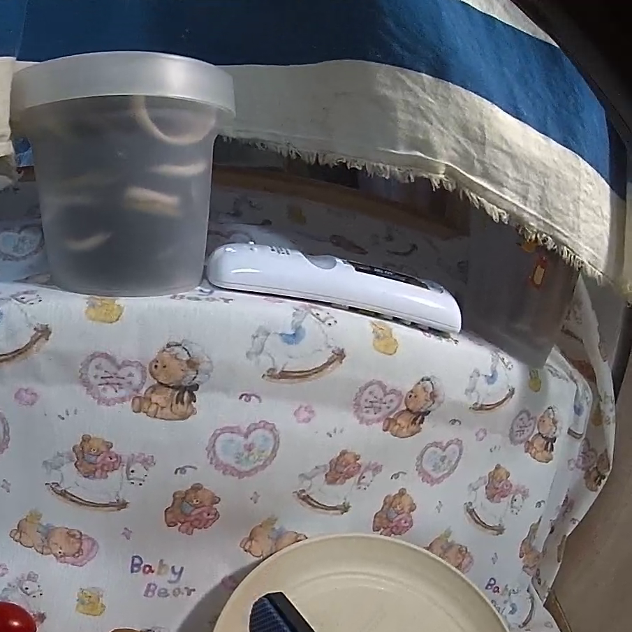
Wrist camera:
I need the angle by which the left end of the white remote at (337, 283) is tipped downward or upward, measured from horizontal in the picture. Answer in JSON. {"direction": "up", "degrees": 13}
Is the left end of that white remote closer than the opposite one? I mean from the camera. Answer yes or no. yes
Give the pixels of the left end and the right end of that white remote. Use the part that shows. (206, 260) and (462, 321)
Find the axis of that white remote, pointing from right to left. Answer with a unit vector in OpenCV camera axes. x=-0.96, y=-0.16, z=-0.23
